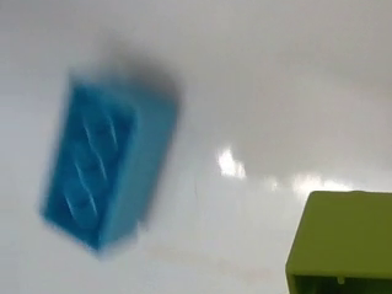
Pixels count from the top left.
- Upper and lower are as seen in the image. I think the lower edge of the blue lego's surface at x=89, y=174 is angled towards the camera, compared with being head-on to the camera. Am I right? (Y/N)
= N
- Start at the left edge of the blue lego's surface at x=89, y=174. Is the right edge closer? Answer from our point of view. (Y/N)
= Y
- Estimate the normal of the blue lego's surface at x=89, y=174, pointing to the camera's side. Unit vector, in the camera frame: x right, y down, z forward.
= [-0.52, 0.22, -0.83]
